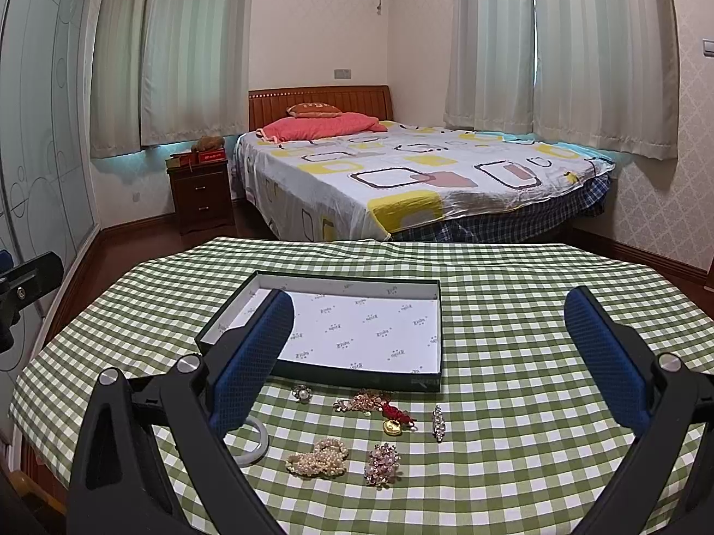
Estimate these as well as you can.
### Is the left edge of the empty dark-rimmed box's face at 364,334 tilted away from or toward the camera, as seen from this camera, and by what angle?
away by 7 degrees

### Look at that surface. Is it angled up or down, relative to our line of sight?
up

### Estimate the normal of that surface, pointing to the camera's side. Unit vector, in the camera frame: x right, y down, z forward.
(-0.08, -0.87, -0.48)

